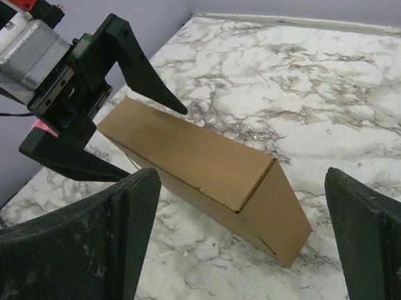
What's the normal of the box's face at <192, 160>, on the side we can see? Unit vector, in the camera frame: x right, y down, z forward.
(-0.44, -0.57, -0.69)
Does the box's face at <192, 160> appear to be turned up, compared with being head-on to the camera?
yes
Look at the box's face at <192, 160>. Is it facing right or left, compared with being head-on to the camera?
left
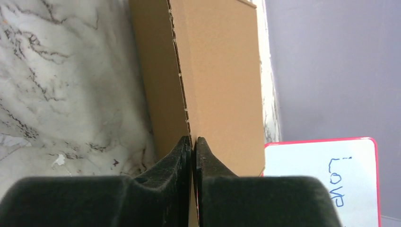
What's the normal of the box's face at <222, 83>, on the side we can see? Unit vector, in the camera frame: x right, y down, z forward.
(0.81, 0.03, -0.59)
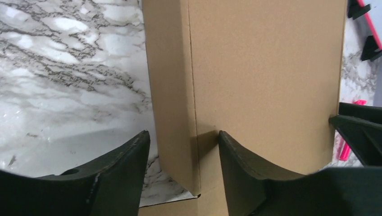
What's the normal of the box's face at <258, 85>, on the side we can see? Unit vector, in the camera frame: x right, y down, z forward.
(0.55, 0.12, -0.83)
